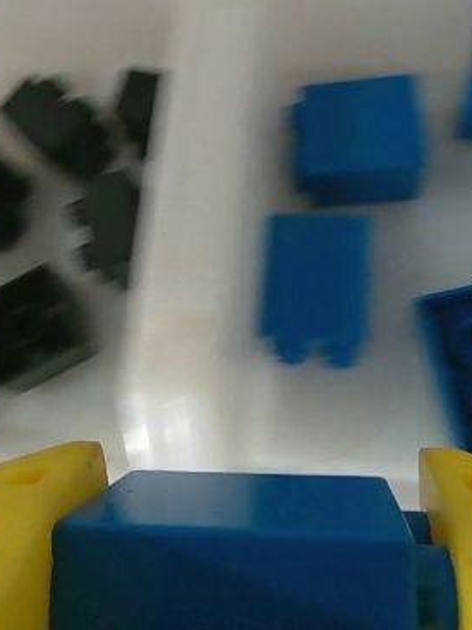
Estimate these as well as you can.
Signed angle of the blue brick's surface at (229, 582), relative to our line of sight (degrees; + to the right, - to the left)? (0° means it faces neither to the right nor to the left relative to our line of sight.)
-7
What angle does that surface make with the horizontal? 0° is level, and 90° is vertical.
15°
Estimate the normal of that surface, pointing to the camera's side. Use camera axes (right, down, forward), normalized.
[-0.10, 0.06, -0.99]
